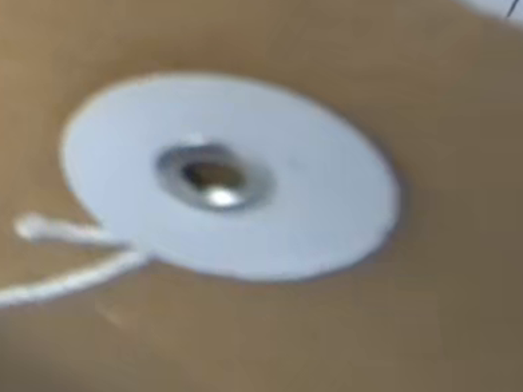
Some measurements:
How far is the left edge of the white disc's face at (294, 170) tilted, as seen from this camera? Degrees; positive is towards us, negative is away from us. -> 6
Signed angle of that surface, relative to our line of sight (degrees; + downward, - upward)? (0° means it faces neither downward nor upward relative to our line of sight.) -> 46
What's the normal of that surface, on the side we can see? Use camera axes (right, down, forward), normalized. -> [0.05, 0.73, -0.68]
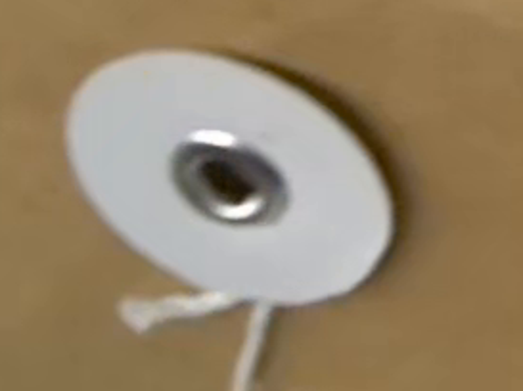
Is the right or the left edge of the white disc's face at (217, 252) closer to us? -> The right edge.
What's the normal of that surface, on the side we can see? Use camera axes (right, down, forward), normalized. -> [-0.44, 0.67, -0.60]
